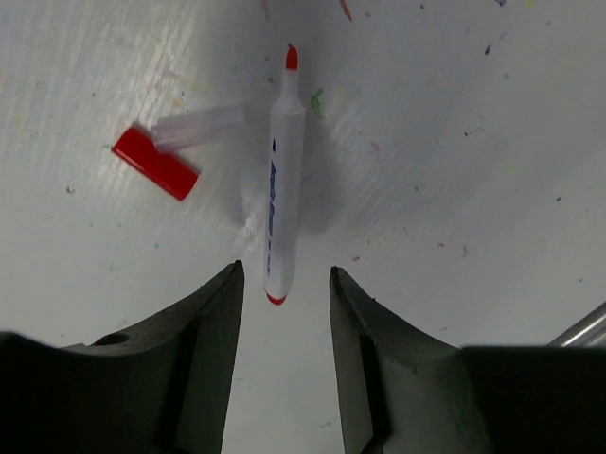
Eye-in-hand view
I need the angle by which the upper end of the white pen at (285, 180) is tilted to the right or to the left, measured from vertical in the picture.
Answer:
Right by 3 degrees.
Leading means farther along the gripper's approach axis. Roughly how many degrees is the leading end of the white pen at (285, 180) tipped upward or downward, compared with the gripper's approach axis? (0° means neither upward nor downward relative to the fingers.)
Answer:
Up by 71 degrees.
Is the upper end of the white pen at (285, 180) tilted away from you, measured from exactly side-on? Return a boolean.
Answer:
False
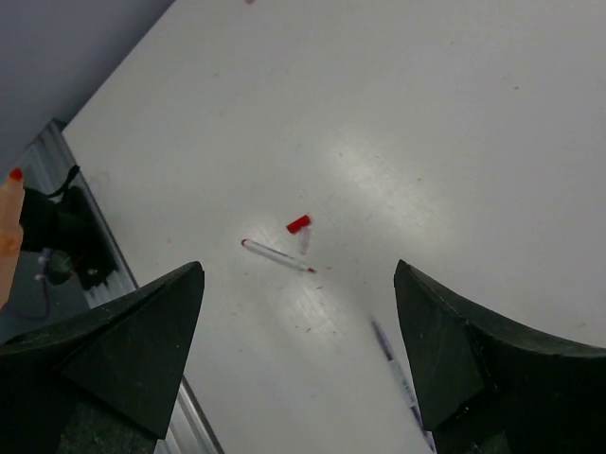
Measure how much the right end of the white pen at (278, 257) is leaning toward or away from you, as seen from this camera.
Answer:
Toward by 28 degrees.
